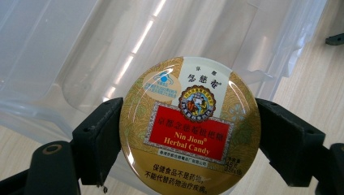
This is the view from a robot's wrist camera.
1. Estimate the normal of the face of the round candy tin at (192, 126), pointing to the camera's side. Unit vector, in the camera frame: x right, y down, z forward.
[0.02, -0.03, -1.00]
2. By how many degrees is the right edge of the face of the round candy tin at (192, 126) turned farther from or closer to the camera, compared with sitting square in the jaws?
farther from the camera by 1°
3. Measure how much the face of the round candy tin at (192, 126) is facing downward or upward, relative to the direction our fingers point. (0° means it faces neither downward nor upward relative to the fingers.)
upward by 19°
